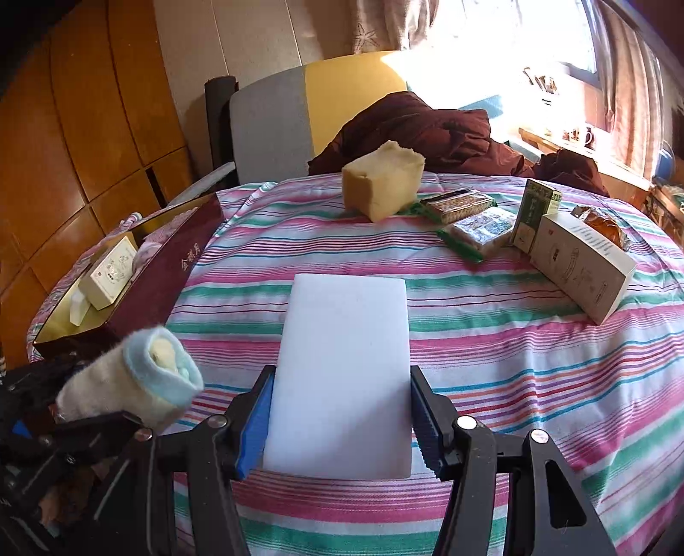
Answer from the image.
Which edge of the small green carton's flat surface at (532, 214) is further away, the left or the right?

Left

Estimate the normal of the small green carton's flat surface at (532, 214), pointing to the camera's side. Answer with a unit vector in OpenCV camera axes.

(-0.95, 0.14, -0.28)

